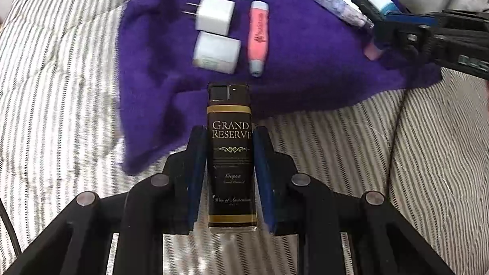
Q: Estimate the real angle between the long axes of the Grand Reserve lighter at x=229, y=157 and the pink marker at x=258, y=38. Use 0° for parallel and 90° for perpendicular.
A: 15 deg
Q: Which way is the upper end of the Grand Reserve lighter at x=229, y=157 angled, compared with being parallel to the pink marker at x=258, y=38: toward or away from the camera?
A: Toward the camera
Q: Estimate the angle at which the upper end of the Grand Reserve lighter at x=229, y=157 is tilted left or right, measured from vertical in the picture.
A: 0 deg
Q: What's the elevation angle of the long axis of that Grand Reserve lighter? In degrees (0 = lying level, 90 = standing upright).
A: 14 deg
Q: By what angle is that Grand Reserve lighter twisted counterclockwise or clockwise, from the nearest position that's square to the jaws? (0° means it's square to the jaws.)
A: 0 deg
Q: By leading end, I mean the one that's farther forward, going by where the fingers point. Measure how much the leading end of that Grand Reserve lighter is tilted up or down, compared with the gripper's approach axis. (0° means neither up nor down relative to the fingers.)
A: 55 deg up
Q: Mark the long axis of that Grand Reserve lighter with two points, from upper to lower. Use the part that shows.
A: x=229, y=84 and x=230, y=228
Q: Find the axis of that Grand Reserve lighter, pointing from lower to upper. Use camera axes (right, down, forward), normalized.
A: x=-0.01, y=-1.00, z=0.08
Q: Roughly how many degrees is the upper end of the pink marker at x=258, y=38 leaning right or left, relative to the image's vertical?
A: 3 deg right
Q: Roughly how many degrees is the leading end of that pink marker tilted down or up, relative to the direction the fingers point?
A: 41 deg up
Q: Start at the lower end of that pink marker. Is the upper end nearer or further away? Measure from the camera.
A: Further away
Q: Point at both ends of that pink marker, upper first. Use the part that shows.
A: x=260, y=0 and x=256, y=76
